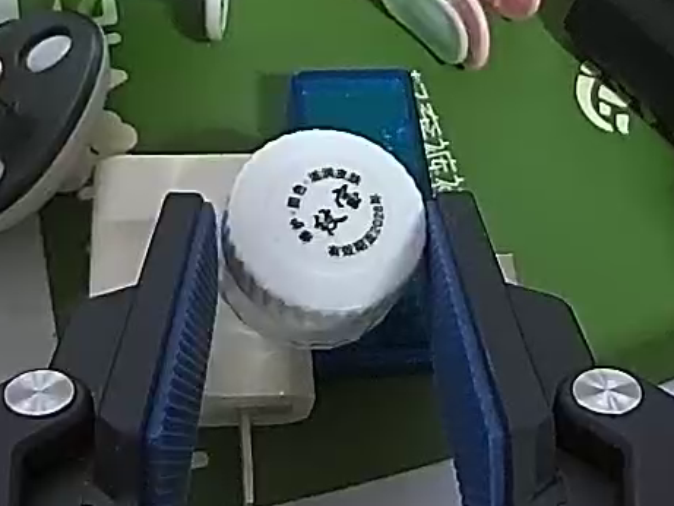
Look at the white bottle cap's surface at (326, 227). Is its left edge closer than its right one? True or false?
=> True
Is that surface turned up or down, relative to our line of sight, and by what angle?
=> 23 deg up
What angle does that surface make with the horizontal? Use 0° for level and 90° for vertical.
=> 4 deg
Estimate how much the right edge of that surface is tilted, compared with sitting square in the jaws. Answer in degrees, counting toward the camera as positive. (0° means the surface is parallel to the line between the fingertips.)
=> -8
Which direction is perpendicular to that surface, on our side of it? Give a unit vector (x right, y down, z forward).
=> x=0.17, y=-0.35, z=-0.92
